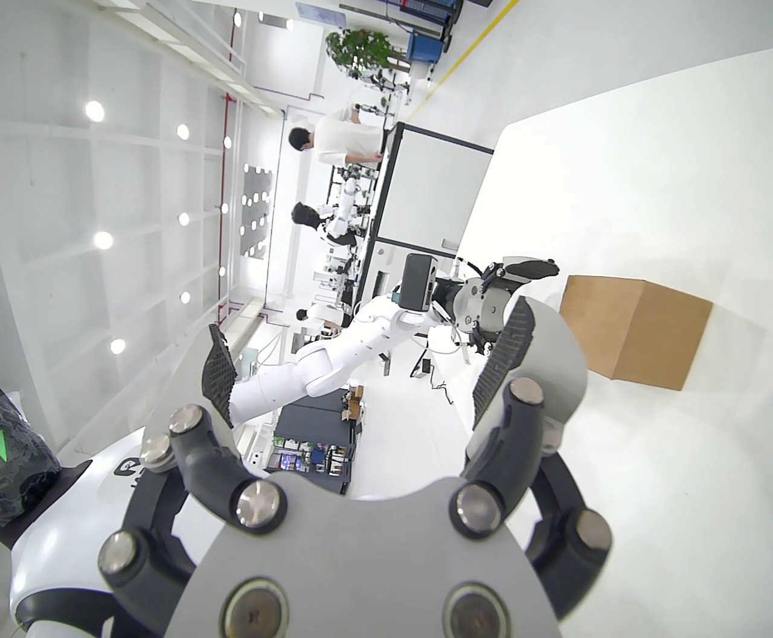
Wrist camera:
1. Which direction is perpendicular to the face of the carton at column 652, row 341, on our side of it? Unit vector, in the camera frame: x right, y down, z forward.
[0.09, 0.21, -0.97]
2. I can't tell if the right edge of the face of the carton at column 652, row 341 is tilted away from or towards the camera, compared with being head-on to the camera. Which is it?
away
